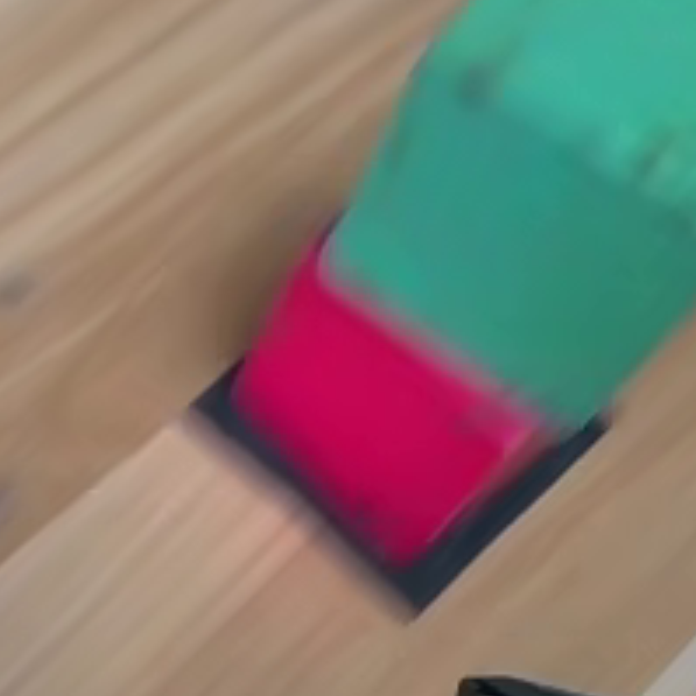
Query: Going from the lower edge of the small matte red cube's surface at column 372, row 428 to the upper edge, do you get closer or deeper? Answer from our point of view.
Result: Closer
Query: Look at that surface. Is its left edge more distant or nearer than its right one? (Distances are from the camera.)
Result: More distant
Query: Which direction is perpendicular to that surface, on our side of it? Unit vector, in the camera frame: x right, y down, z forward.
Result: [-0.60, 0.50, -0.63]
